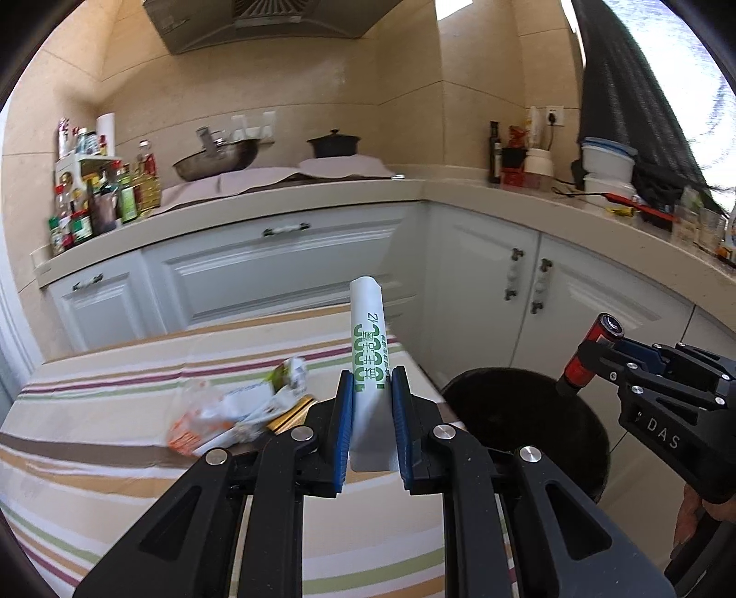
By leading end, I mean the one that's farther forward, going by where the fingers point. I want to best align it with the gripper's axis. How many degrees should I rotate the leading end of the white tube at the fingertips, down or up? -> turn it 40° down
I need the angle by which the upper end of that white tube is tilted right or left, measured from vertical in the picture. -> 2° left
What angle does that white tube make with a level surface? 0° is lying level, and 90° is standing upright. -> 28°
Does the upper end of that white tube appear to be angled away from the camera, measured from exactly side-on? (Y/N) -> Y
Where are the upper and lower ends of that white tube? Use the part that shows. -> <367, 276> and <374, 472>
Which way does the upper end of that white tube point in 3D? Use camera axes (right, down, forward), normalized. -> [-0.03, -0.81, 0.59]
